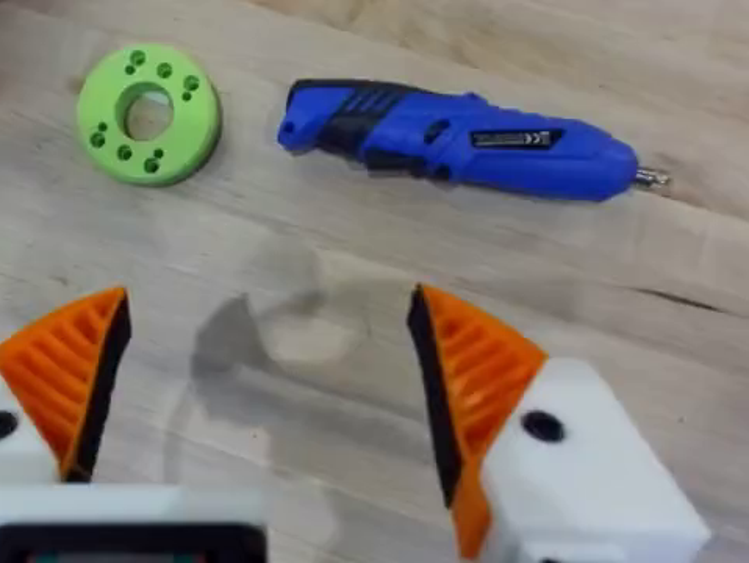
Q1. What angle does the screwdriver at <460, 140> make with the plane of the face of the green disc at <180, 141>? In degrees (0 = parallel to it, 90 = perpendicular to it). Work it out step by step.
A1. Ends: right <669, 182>; left <284, 104>
Axis, left to right (right, down, forward): [0.97, 0.23, 0.08]
Other normal: [0.13, -0.02, -0.99]
Result: 2°

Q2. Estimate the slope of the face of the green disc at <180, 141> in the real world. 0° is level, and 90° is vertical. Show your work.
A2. Normal (right, down, forward): [0.13, -0.02, -0.99]
Up: [0.13, -0.03, -0.99]
Result: 0°

